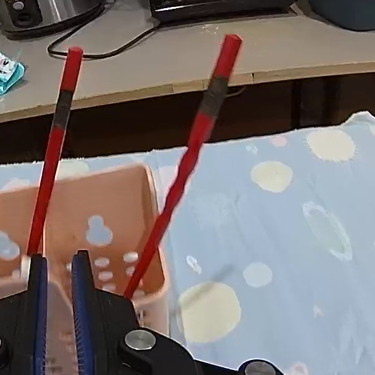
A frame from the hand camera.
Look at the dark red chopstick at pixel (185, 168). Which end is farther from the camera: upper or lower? Lower
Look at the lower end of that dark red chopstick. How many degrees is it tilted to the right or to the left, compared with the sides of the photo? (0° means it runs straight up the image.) Left by 23 degrees
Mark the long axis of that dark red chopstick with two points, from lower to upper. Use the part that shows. (126, 297) and (235, 35)
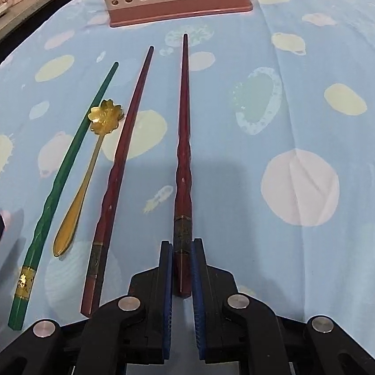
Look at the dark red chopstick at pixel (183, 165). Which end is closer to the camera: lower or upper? Lower
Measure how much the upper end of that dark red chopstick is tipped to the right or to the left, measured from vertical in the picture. Right by 1 degree
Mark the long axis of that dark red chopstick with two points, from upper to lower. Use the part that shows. (185, 34) and (181, 297)
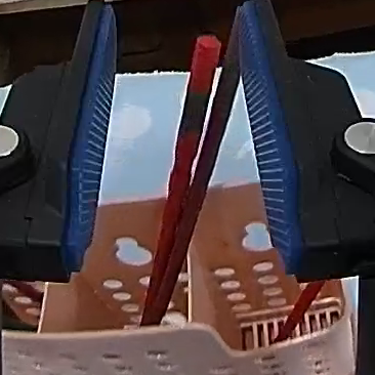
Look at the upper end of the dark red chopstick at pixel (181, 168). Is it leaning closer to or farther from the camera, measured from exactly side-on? Closer
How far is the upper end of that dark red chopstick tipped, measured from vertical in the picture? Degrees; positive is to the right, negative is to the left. 13
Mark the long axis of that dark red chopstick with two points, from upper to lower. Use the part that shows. (210, 35) and (151, 299)
